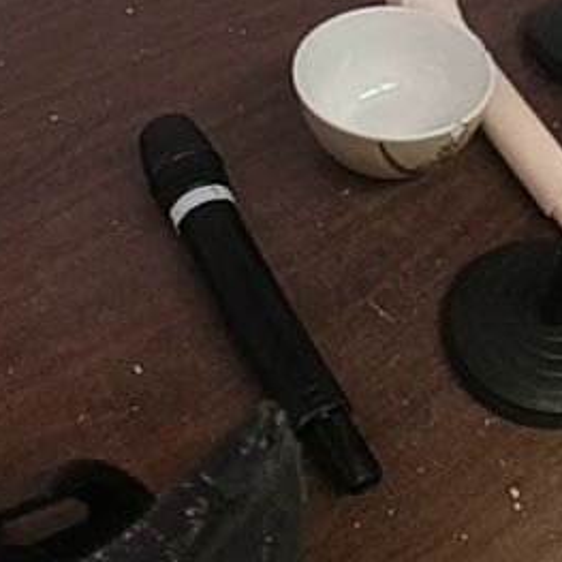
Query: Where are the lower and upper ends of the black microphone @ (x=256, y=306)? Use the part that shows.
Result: (x=368, y=488) and (x=160, y=117)
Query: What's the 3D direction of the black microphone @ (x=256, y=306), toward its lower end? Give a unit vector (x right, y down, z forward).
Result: (0.45, 0.78, -0.44)
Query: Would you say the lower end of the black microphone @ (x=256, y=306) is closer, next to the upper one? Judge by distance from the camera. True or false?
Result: true
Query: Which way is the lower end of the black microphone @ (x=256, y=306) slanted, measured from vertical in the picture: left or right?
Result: right
